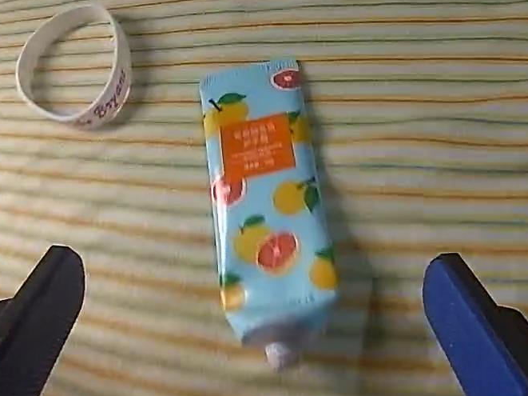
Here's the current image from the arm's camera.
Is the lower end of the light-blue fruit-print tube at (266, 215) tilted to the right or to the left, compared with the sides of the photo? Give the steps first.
Ends: lower (291, 366); upper (241, 63)
Result: to the right
